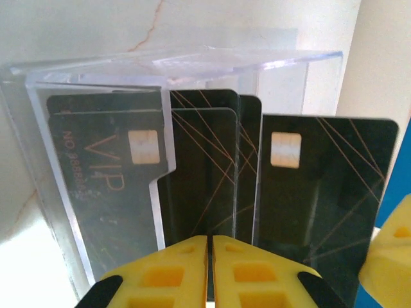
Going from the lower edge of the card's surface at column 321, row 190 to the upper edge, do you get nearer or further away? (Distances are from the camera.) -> nearer
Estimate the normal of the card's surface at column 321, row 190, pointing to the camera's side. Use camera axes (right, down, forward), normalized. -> (-0.31, 0.32, -0.89)
